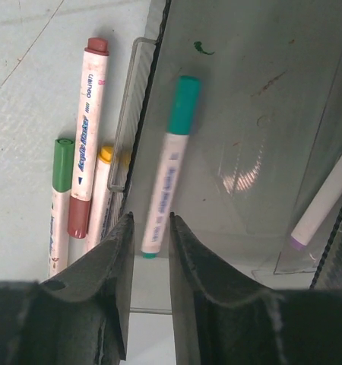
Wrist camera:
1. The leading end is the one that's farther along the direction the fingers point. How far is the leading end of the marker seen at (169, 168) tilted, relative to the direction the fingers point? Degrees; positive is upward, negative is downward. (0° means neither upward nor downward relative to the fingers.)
66
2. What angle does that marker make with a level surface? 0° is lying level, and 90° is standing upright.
1°
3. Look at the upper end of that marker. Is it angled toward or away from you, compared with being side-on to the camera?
Toward
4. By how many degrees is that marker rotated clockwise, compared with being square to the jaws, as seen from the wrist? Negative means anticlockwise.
11
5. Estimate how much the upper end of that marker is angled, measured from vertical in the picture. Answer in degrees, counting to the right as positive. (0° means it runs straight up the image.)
13
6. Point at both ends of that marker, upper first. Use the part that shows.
(190, 76) and (148, 258)
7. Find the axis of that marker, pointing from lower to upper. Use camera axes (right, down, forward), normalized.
x=0.21, y=-0.87, z=-0.44
